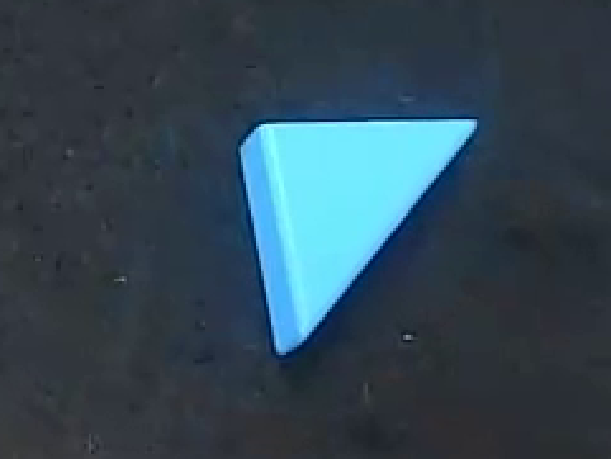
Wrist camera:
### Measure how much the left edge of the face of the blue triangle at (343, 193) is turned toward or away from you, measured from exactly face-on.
Toward by 25 degrees

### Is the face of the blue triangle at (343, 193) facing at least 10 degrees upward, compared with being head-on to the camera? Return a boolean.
True

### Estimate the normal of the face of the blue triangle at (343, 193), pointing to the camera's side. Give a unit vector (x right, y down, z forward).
[0.37, -0.39, -0.84]

